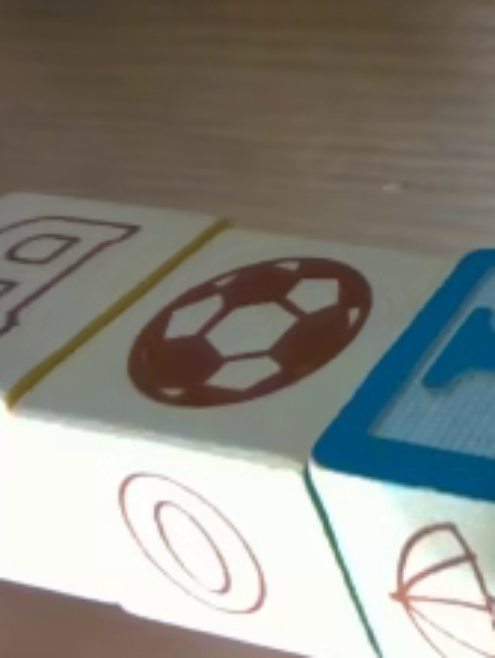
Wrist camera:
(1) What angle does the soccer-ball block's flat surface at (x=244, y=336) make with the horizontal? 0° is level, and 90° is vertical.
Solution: 77 degrees
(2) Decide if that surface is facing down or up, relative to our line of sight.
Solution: Up
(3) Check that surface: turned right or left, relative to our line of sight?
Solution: Left
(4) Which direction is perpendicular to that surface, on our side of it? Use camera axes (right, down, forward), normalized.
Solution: (-0.36, -0.74, -0.57)
